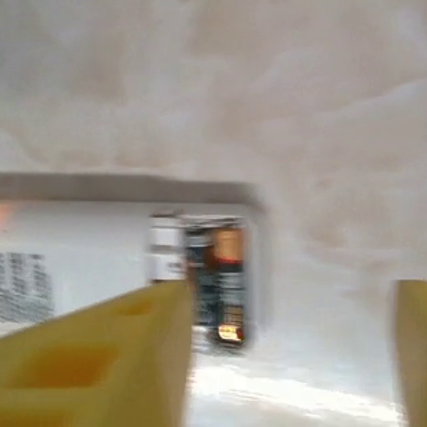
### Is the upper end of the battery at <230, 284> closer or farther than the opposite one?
Closer

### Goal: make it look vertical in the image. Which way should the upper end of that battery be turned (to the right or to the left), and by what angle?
Turn it 1° right

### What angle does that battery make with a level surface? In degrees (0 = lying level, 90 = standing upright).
1°

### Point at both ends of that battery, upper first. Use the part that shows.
<229, 223> and <232, 348>

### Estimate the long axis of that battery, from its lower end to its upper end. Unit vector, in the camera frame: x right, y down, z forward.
x=-0.04, y=-0.96, z=-0.26

